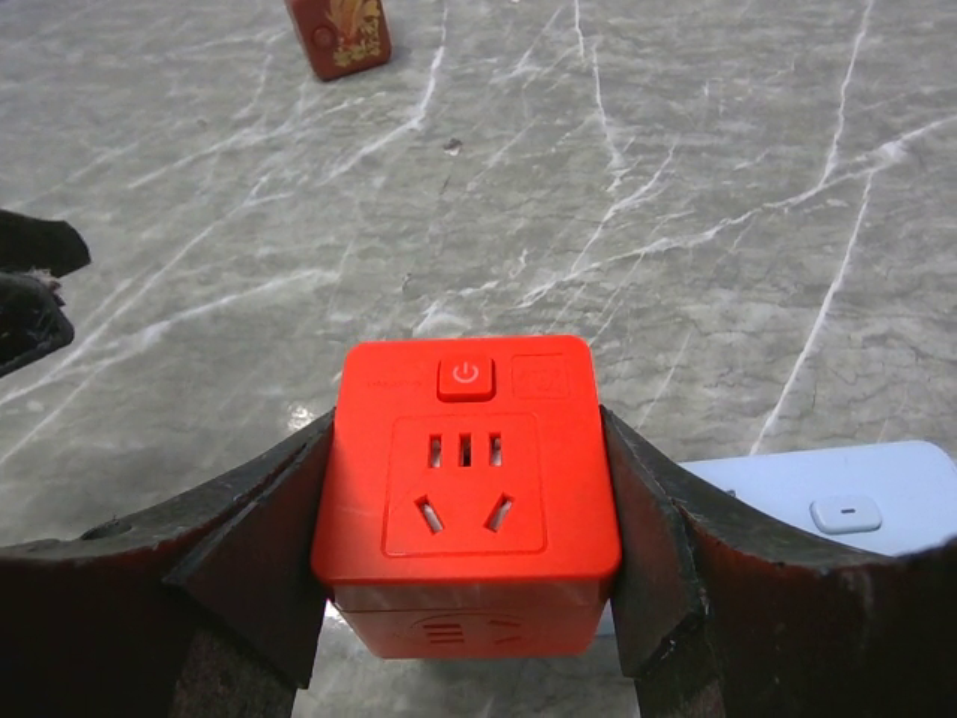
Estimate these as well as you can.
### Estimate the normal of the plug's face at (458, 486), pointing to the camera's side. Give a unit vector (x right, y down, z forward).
(-0.06, -0.64, -0.77)

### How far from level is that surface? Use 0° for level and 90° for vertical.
5 degrees

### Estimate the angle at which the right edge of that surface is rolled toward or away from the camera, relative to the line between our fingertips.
toward by 2 degrees

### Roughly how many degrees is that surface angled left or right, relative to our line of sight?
left by 5 degrees

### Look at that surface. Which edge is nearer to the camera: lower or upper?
lower

